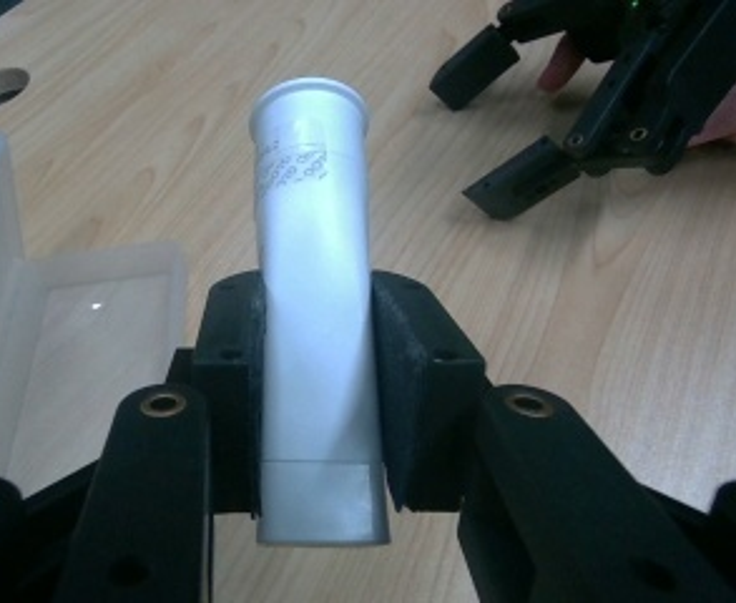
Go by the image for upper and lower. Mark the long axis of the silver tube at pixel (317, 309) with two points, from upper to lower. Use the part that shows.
(303, 78) and (331, 544)
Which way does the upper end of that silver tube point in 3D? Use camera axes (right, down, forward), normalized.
(-0.09, -0.93, 0.35)
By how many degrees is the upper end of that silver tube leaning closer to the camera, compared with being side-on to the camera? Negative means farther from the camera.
-24
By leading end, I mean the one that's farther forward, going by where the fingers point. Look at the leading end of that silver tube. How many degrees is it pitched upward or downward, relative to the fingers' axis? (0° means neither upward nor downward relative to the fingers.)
52° upward
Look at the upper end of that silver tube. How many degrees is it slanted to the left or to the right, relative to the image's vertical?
3° to the left
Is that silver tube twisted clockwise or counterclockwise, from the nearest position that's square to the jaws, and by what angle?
1° counterclockwise
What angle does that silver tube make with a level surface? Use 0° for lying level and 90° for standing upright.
15°
